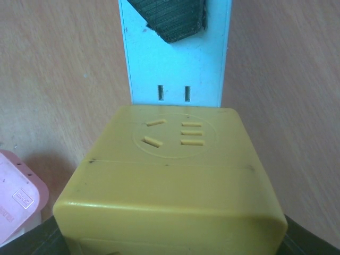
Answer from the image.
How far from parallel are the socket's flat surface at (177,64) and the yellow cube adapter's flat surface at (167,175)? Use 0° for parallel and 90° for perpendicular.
88°.

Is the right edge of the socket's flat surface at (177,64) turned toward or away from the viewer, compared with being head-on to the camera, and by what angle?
Toward by 4°.

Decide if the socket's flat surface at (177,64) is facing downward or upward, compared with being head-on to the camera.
Down.

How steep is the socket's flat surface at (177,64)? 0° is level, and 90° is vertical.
40°.

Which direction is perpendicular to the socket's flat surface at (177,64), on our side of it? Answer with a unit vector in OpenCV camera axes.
x=-0.10, y=0.51, z=-0.86

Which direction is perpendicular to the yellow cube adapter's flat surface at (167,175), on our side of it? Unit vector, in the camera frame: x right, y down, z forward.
x=0.00, y=-0.84, z=-0.55

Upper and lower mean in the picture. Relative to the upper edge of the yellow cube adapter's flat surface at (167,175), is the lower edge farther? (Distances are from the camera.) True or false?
False.

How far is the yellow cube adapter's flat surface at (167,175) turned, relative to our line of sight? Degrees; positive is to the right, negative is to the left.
0

